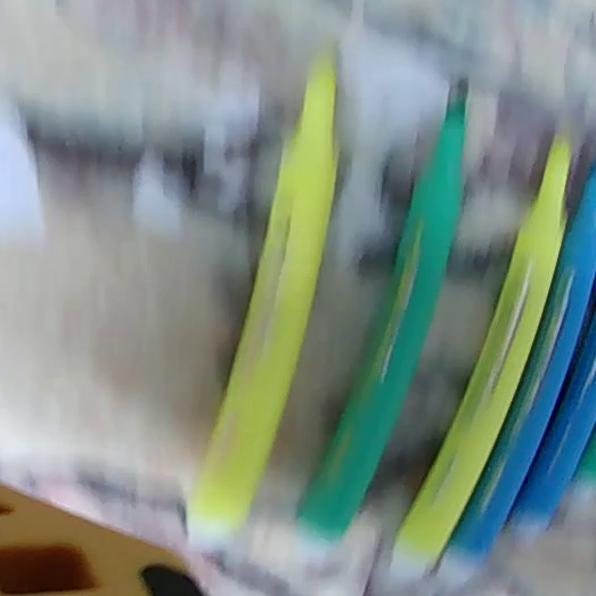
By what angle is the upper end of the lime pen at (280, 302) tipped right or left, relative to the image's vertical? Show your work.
Ends: upper (324, 56); lower (203, 537)
Result: 14° right
